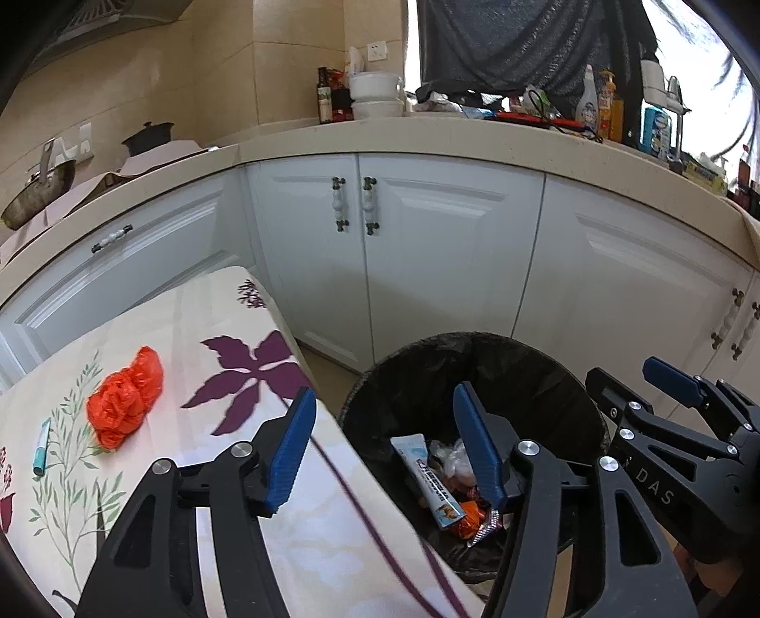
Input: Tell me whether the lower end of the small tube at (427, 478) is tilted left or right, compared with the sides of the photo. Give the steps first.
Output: Ends: lower (452, 524); upper (402, 431)
Result: right
